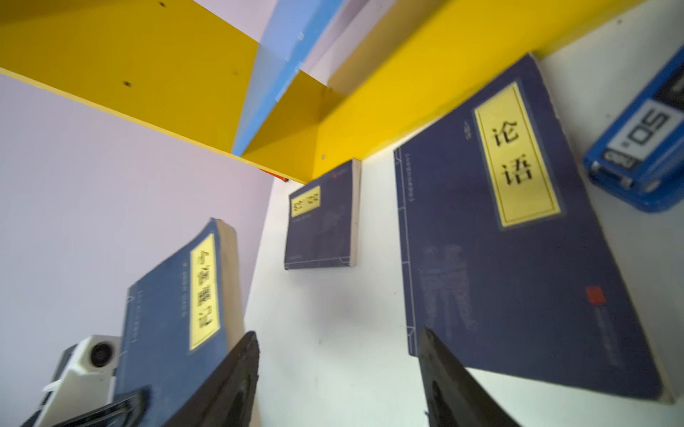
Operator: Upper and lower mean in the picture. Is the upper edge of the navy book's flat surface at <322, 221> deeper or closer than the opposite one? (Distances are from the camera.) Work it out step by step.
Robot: Normal (right, down, forward): [-0.80, -0.19, -0.57]
Result: Deeper.
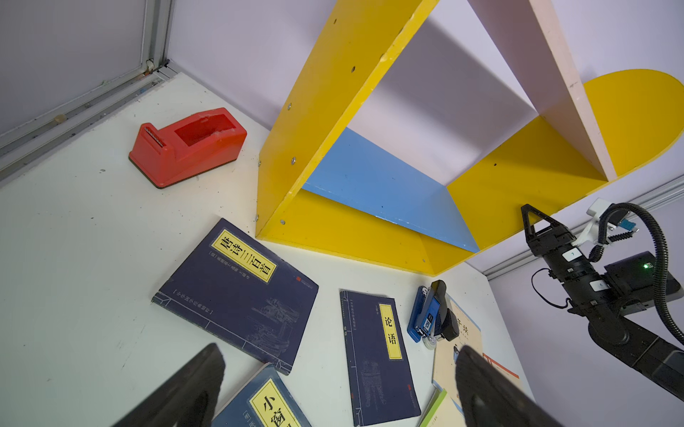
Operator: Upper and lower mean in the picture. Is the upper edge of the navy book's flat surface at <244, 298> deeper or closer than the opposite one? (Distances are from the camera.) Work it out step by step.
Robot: Normal (right, down, forward): [0.59, -0.52, -0.61]
Result: Deeper.
